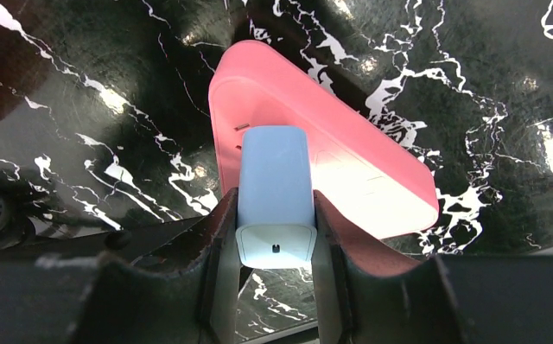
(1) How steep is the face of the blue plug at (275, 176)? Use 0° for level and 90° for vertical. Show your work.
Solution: Normal (right, down, forward): (0.01, -0.57, -0.82)
Up: (-0.01, 0.68, -0.74)
Result: 78°
